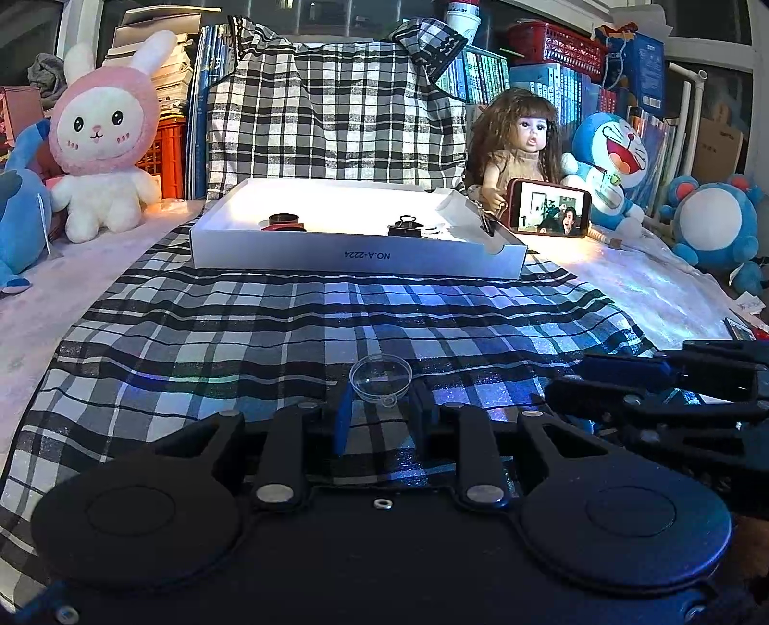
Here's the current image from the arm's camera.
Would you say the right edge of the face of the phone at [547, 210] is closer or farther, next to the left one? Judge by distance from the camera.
Farther.
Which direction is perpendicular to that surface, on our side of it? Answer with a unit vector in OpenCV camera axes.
[0.24, 0.35, -0.91]
